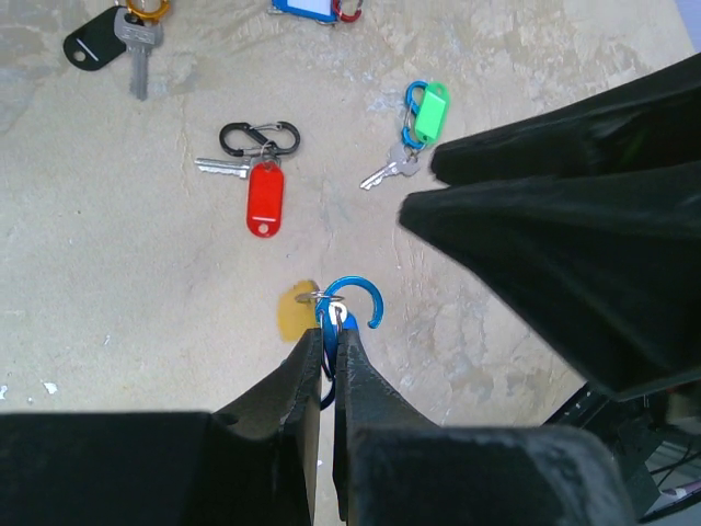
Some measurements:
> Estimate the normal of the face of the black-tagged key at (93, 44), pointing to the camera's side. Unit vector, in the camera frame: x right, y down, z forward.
x=0.35, y=0.04, z=-0.94
